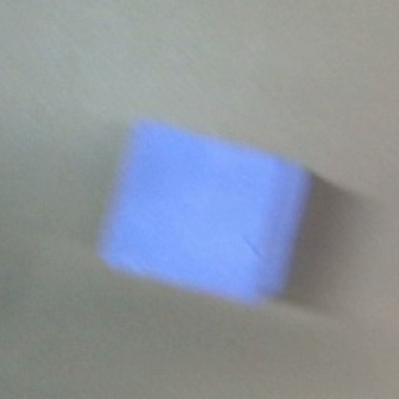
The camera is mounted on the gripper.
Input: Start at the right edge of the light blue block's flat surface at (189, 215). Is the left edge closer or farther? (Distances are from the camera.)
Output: farther
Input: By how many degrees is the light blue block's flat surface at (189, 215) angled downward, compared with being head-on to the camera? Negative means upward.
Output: -1
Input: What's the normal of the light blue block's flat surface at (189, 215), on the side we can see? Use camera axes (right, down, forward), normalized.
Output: [-0.30, -0.04, -0.95]
